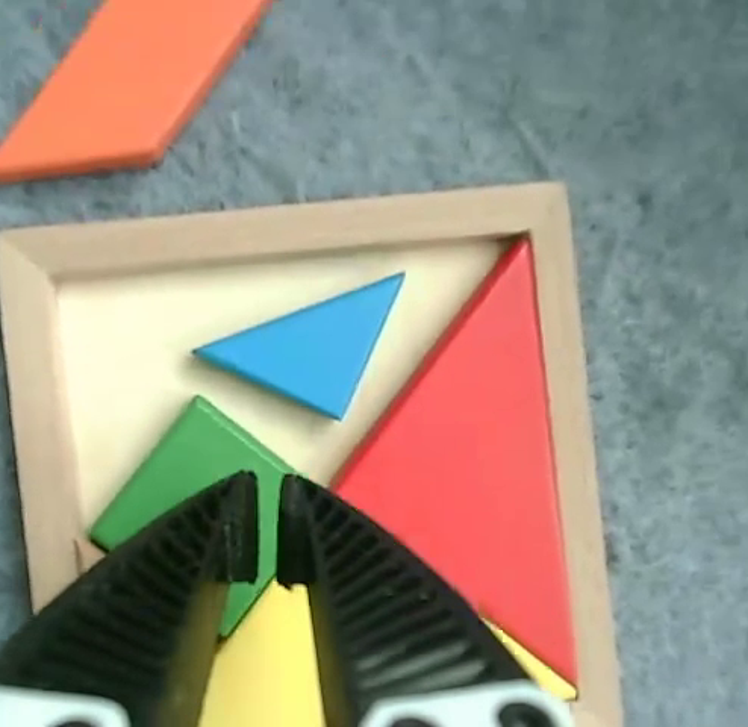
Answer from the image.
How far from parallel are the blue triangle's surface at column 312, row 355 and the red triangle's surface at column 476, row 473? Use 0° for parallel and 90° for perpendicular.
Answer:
4°
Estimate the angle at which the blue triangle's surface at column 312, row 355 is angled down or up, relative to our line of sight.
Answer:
6° up
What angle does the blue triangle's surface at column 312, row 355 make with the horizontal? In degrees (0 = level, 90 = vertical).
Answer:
4°
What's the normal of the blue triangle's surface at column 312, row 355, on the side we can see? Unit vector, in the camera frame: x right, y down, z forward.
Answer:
(0.21, -0.09, -0.97)
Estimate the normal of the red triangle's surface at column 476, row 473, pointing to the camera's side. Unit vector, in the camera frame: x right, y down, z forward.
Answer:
(0.23, -0.02, -0.97)
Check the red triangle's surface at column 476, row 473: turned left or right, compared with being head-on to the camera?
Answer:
right
